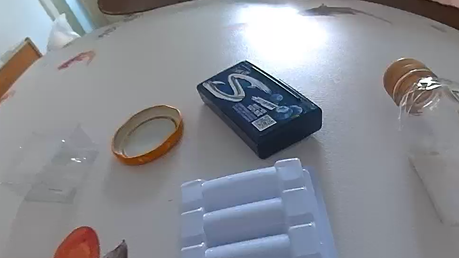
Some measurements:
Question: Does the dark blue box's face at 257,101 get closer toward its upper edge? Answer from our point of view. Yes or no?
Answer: no

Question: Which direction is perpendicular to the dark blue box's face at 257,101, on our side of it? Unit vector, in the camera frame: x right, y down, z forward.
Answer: x=-0.27, y=-0.68, z=-0.68

